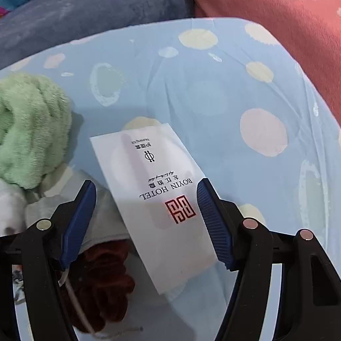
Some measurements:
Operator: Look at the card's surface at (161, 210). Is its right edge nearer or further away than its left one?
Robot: further away
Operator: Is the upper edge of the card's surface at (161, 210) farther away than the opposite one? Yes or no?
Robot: yes
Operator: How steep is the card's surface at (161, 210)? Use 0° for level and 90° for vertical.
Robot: 27 degrees
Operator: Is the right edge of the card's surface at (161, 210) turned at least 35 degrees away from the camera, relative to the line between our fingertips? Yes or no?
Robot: no
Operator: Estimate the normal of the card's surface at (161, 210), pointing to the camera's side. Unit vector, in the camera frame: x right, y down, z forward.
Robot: (0.39, -0.50, -0.77)
